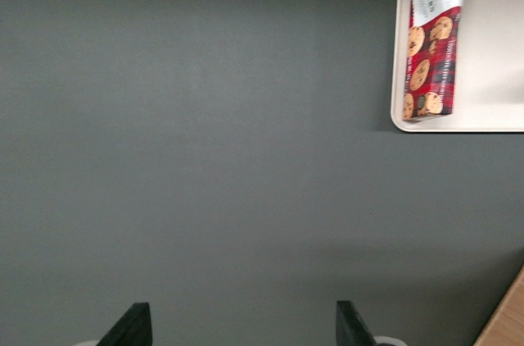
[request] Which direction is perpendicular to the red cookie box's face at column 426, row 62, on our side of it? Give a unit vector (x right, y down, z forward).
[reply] (-0.97, -0.05, -0.24)
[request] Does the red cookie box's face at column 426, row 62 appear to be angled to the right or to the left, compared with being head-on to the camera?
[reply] to the left
